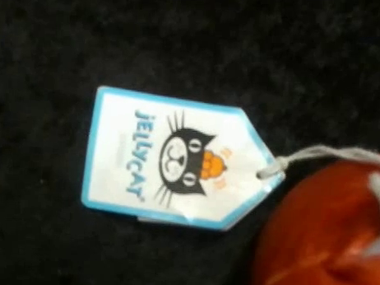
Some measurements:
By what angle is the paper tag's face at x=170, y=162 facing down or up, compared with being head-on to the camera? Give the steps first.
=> Normal (right, down, forward): (0.27, -0.13, -0.96)
Result: 6 degrees up.
